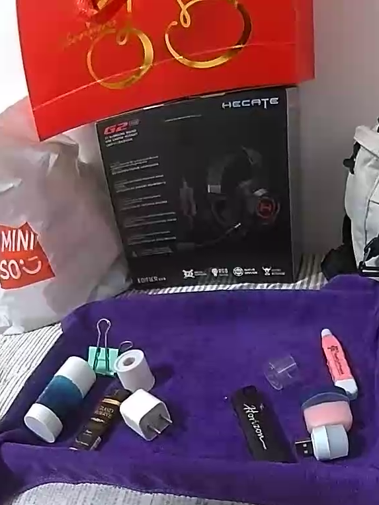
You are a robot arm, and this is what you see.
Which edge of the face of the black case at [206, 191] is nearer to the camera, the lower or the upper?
upper
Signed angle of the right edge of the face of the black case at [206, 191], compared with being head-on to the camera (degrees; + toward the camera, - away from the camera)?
18
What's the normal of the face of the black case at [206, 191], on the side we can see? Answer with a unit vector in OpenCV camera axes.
(-0.31, 0.43, -0.85)
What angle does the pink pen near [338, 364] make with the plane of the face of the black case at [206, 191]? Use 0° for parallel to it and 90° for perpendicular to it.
74°
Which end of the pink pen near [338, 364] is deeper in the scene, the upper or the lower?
upper
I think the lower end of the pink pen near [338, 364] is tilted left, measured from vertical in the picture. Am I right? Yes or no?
no
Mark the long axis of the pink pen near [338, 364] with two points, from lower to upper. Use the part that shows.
[352, 399] and [324, 329]
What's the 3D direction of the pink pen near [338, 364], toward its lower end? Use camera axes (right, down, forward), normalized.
(-0.04, 0.38, -0.92)
